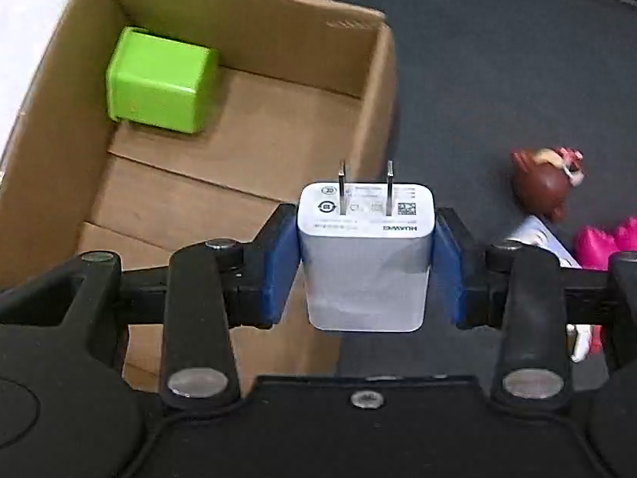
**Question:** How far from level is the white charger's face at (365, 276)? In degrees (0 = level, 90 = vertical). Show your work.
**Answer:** Normal (right, down, forward): x=-0.10, y=0.72, z=-0.69
Up: x=-0.03, y=-0.09, z=-1.00
Result: 51 degrees

